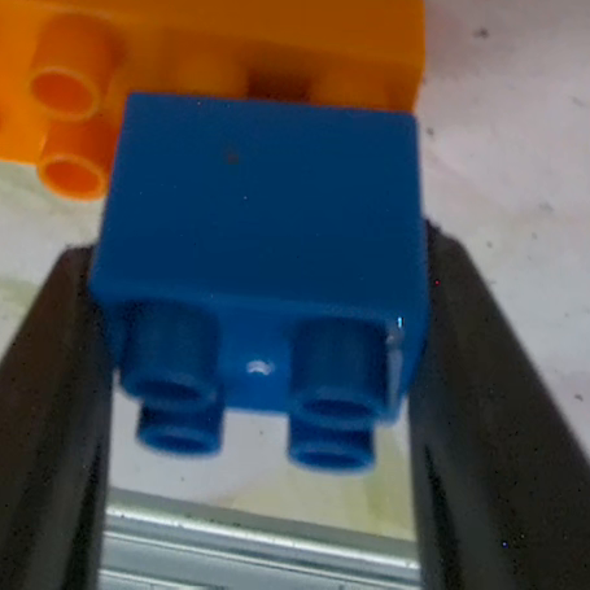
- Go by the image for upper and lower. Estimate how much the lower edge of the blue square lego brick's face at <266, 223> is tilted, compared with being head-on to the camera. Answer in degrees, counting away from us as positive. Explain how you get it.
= Normal (right, down, forward): (0.01, -0.36, -0.93)
Result: -24
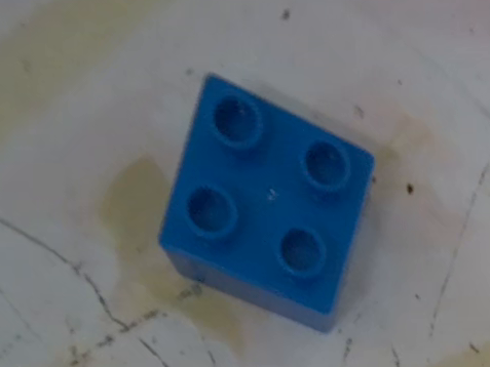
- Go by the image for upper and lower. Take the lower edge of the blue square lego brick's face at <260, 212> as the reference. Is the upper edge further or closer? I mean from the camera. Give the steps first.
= Normal (right, down, forward): (-0.02, -0.36, -0.93)
Result: Further.
